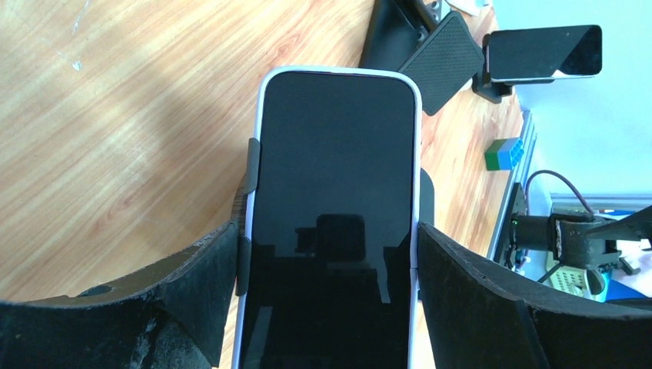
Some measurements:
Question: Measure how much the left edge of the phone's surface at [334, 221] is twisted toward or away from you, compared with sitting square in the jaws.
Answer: 0 degrees

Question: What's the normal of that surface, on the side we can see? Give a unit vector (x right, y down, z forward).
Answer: [-0.01, -0.16, -0.99]

